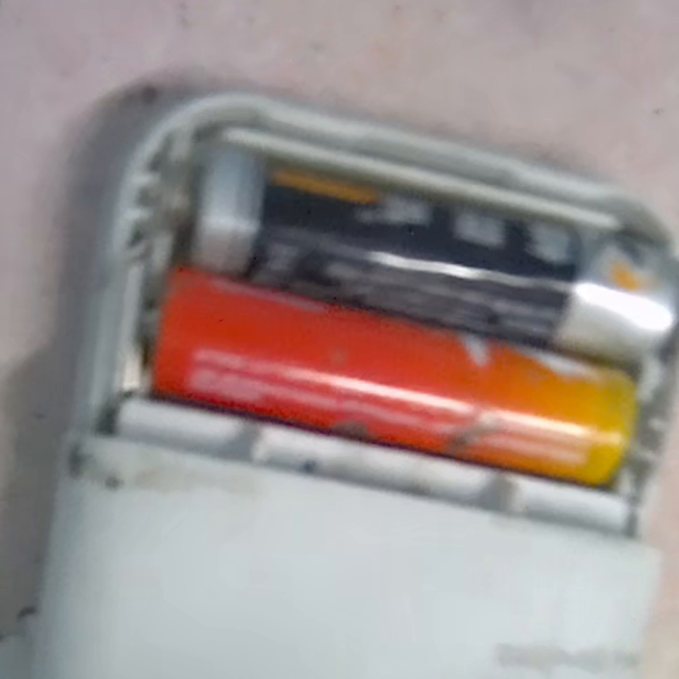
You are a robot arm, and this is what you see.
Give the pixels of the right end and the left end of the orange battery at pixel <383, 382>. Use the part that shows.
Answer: <629, 443> and <156, 326>
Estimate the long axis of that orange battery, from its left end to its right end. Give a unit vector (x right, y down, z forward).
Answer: [0.95, 0.24, 0.19]
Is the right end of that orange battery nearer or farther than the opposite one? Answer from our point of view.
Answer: farther
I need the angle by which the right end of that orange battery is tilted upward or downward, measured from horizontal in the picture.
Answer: 14 degrees down
